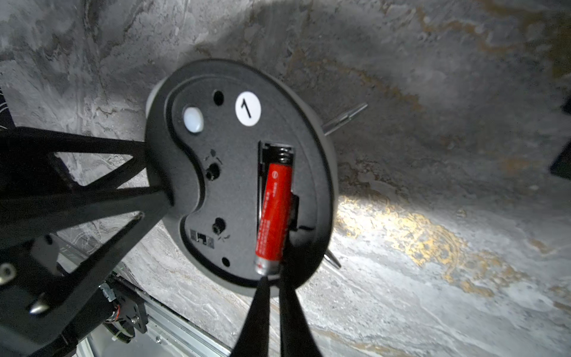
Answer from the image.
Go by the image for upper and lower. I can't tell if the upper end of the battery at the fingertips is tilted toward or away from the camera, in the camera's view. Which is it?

Toward the camera

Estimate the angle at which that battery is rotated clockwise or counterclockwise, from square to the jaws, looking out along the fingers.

Clockwise by 7°

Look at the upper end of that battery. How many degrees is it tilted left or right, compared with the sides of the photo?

Right by 6°

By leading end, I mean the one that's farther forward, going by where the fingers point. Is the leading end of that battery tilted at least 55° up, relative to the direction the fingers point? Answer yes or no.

Yes

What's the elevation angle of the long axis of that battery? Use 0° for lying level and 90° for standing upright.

16°

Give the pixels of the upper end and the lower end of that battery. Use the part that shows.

<281, 147> and <267, 275>

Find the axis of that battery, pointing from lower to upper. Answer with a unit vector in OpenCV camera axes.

(0.12, -0.99, -0.09)

